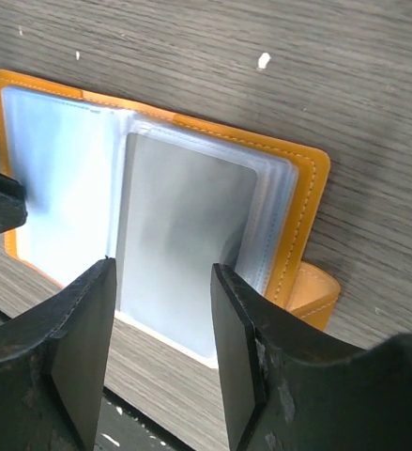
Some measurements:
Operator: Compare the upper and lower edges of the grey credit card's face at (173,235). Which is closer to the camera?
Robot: Upper
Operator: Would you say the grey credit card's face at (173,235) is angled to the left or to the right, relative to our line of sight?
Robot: Left
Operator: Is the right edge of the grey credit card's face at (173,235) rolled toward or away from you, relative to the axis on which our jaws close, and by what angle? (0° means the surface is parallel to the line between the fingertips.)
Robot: Toward by 31 degrees
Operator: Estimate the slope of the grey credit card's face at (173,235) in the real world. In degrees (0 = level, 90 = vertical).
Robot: 2 degrees
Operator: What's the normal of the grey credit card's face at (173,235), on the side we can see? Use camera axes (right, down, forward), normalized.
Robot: (-0.43, 0.30, -0.85)
